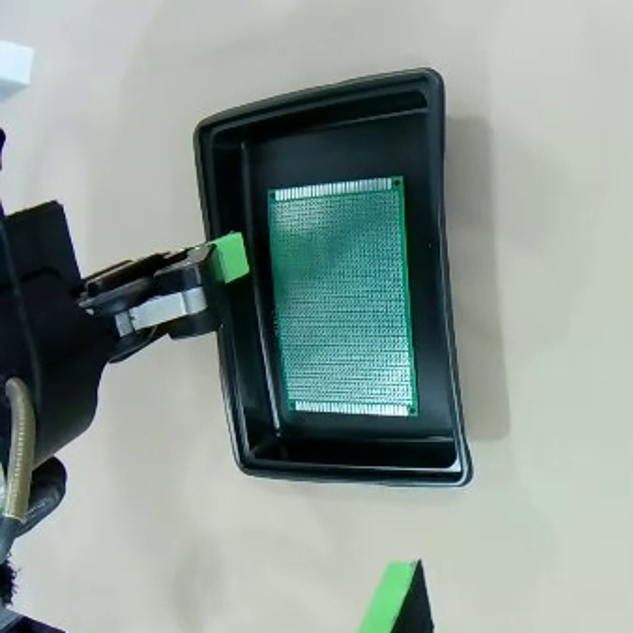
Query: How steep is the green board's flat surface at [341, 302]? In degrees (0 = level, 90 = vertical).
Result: 0 degrees
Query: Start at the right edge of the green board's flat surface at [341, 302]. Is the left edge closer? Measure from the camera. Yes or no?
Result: no
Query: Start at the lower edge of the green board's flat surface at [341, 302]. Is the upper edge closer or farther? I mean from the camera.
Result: closer
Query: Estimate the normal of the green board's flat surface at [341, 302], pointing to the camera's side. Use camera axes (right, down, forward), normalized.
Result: [-0.52, 0.18, -0.84]
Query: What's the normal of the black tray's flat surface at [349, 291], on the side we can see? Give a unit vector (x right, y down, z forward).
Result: [-0.52, 0.18, -0.84]
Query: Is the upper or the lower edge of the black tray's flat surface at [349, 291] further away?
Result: lower
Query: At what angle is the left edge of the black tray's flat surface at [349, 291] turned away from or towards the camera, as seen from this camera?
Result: away by 29 degrees
